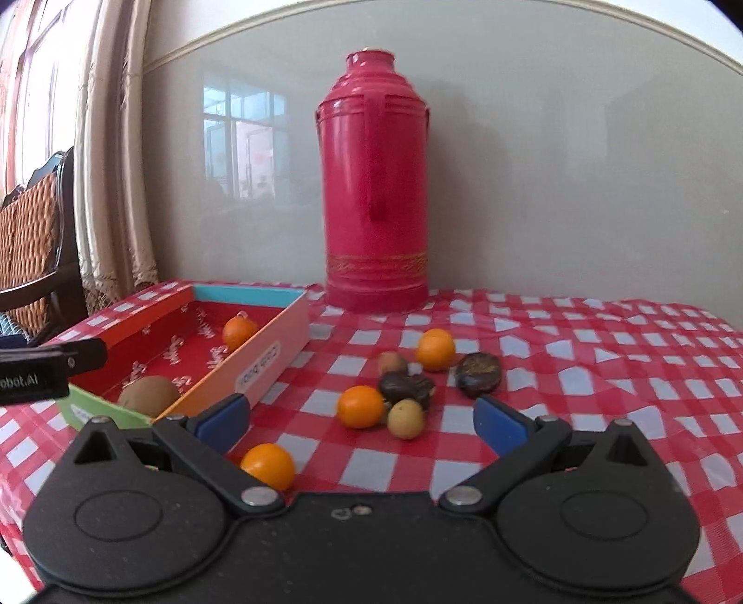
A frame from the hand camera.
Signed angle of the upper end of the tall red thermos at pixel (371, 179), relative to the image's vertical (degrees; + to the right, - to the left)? -1
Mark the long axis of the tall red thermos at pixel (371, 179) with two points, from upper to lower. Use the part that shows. (369, 48) and (372, 313)
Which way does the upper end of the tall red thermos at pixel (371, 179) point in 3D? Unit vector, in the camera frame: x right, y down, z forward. x=0.00, y=-0.93, z=-0.36
